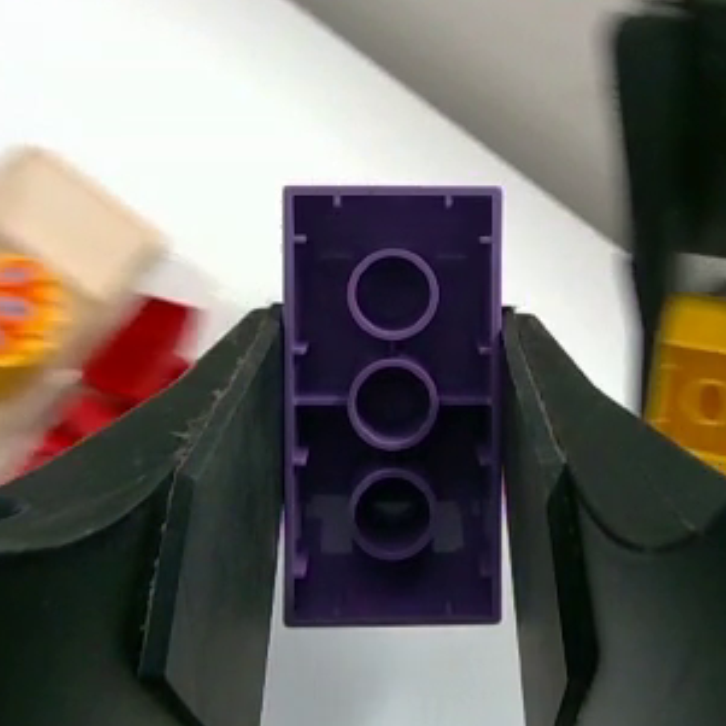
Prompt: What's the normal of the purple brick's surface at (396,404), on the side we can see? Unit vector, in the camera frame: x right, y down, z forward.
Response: [-0.03, 0.16, -0.99]

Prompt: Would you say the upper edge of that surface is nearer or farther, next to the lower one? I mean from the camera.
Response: Nearer.

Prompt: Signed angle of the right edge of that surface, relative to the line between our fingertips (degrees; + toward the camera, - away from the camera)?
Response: -2

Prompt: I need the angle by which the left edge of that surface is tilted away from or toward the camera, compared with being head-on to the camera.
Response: 0°.

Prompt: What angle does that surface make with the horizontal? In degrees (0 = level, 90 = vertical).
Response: 53°.

